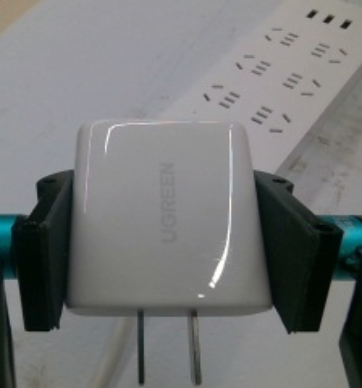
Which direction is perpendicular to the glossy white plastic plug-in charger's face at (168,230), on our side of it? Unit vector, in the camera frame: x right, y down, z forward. (0.09, -0.37, -0.92)
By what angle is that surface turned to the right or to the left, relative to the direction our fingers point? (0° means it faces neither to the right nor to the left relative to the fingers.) 3 degrees to the left.
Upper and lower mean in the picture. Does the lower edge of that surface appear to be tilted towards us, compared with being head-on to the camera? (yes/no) Yes.
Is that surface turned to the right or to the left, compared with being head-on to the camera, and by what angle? 4 degrees to the right.
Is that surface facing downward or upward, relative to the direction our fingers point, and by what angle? 39 degrees upward.
